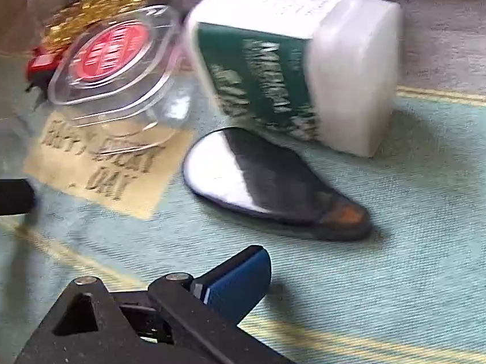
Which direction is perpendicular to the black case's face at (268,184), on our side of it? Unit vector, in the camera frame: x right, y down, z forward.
[-0.25, -0.55, -0.80]

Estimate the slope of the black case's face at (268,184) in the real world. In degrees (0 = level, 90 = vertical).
1°

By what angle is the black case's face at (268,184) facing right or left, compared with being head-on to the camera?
Left by 14°

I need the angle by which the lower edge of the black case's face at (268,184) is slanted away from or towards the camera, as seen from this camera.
Towards the camera by 34°

